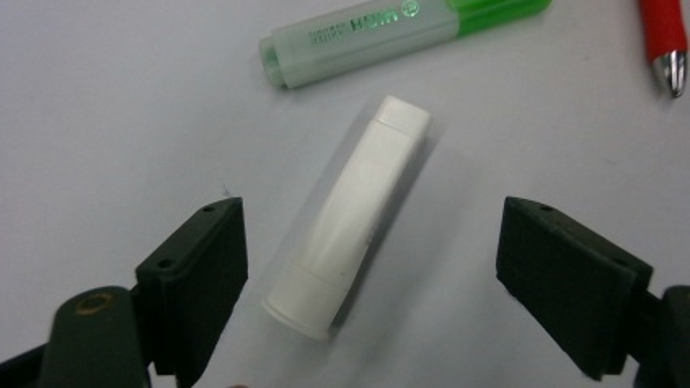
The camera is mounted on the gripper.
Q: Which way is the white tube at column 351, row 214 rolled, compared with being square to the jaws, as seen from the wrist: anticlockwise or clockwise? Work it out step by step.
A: Ends: upper column 409, row 103; lower column 293, row 328
Axis, lower to upper (right, down, forward): x=0.46, y=-0.87, z=0.16
Fingers: x=0.00, y=-0.30, z=0.95
Result: Clockwise
